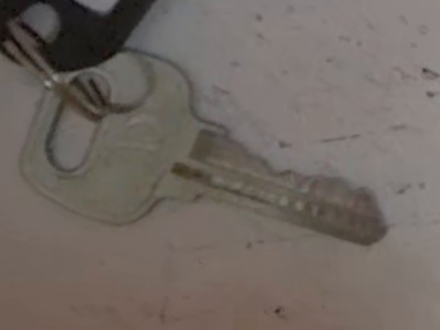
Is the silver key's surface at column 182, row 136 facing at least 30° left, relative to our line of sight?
nope
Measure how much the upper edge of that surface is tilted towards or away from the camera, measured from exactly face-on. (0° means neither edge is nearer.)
towards the camera by 8°
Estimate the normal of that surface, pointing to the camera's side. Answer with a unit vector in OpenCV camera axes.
[-0.32, 0.16, -0.93]
